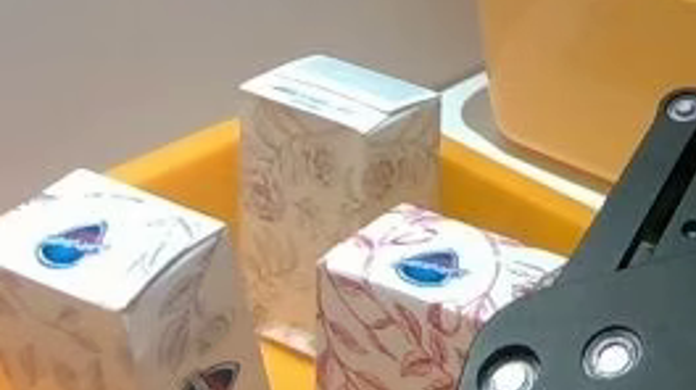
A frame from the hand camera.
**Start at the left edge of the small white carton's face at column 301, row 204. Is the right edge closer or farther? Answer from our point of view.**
closer

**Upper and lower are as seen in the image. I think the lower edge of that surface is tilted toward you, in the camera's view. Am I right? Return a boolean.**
false

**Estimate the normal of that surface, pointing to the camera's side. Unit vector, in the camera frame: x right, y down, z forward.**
[-0.70, 0.41, -0.59]

